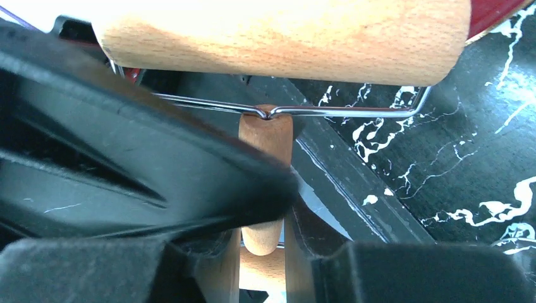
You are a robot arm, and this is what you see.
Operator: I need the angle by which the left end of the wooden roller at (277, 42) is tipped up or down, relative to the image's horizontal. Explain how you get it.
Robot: Ends: left (95, 39); right (463, 48)
Result: Up by 2°
